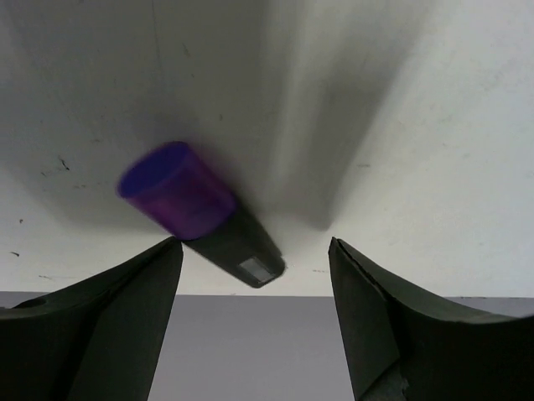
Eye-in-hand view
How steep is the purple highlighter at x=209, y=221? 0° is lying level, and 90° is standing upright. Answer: 1°
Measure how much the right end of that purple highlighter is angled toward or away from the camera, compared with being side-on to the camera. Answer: 54° away
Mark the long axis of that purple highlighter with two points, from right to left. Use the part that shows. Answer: x=276, y=280 and x=139, y=158
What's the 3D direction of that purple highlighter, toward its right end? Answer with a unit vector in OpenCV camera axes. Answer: [0.35, 0.49, 0.80]
